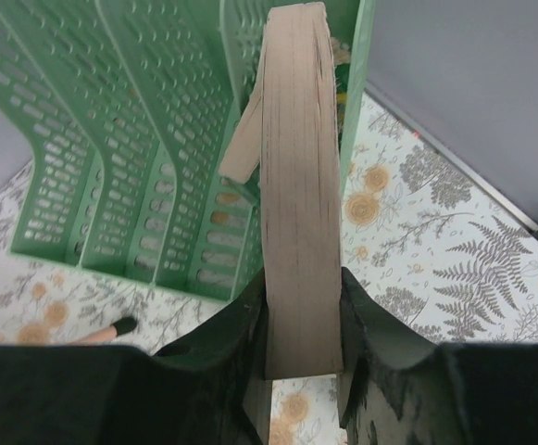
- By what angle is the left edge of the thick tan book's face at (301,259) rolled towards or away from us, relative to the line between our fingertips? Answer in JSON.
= {"direction": "towards", "degrees": 2}
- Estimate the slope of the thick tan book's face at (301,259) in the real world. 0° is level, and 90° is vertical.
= 5 degrees.
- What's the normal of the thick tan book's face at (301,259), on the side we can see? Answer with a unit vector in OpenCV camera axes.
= [-0.07, -0.19, -0.98]
